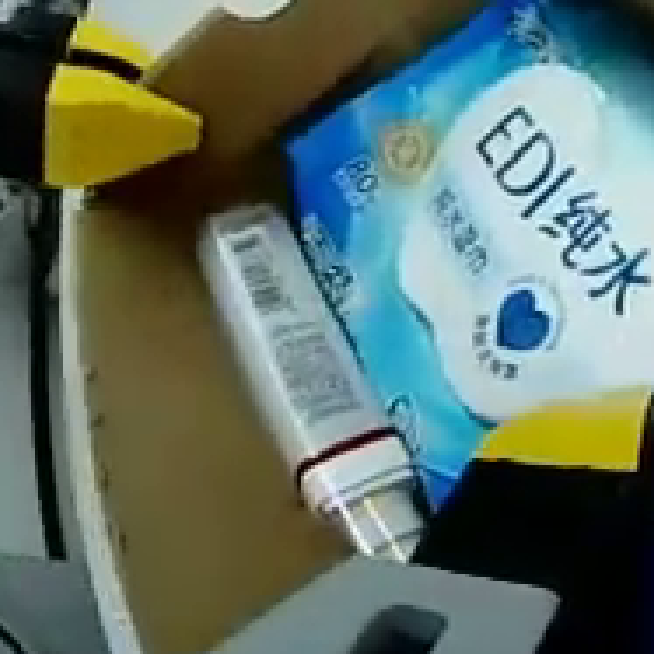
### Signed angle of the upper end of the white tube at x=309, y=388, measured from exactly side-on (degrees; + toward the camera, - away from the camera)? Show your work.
Ends: upper x=234, y=210; lower x=404, y=557
Axis, lower to upper (right, down, forward): (-0.36, -0.76, 0.54)
Result: -31

